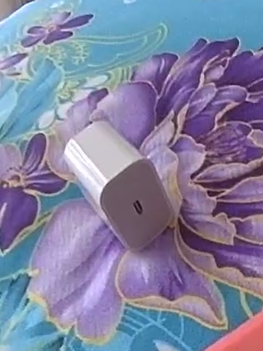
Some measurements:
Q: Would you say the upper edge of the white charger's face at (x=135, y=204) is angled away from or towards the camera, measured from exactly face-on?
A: Towards the camera.
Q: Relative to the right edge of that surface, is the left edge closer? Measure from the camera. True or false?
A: True.
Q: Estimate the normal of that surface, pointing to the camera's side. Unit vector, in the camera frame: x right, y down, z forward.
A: (0.47, 0.42, -0.78)
